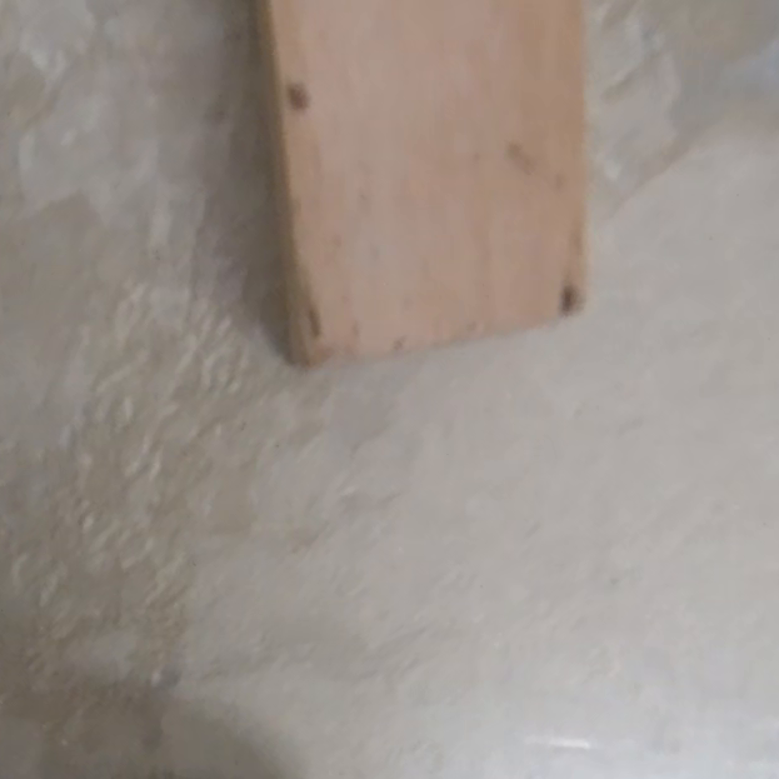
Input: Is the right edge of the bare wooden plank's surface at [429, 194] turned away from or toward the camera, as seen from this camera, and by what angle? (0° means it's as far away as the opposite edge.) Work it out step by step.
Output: Normal (right, down, forward): (0.19, 0.01, -0.98)
Result: Away by 13°
